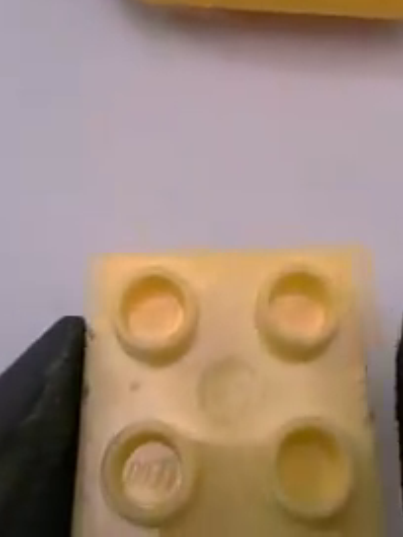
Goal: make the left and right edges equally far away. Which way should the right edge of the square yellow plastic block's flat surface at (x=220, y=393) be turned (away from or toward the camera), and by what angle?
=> turn it 1° toward the camera
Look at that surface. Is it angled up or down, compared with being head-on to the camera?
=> up
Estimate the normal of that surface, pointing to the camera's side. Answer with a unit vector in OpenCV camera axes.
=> [0.00, -0.29, -0.96]
